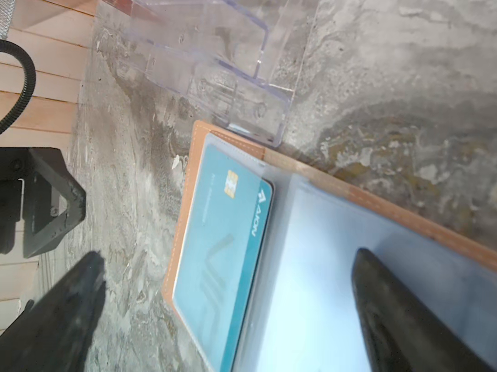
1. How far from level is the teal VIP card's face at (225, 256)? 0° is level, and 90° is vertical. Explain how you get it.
Normal (right, down, forward): (-0.76, 0.00, -0.64)
Up: (-0.77, -0.01, -0.64)
Result: 1°.
